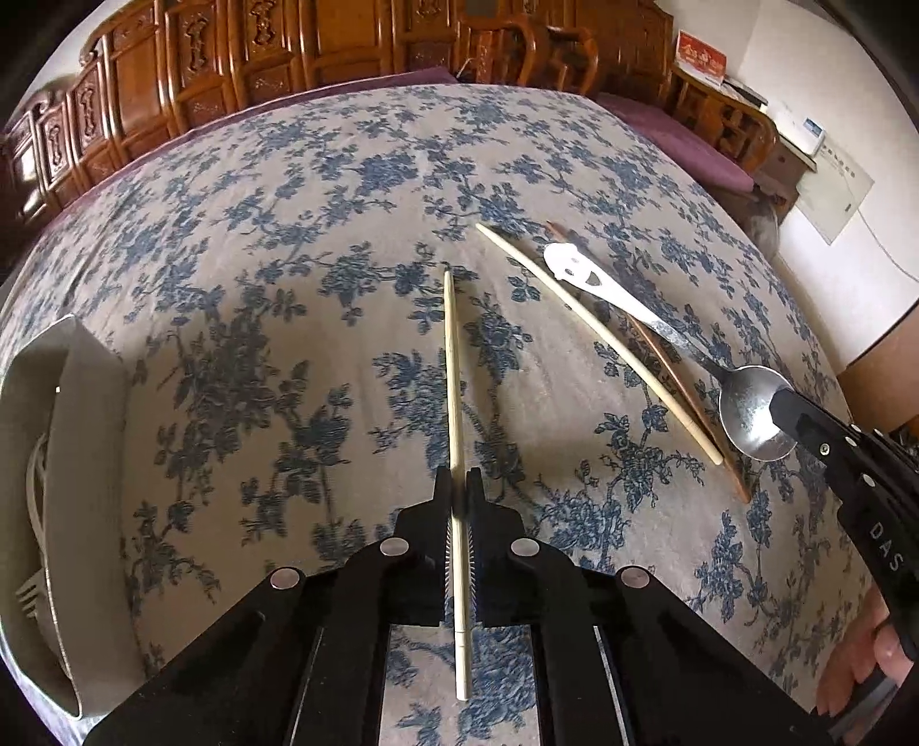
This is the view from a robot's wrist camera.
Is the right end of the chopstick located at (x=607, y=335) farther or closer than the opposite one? closer
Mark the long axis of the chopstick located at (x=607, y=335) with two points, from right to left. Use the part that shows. (x=720, y=464) and (x=476, y=223)
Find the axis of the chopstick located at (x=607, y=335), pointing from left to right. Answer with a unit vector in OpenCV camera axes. (0.62, 0.70, -0.34)
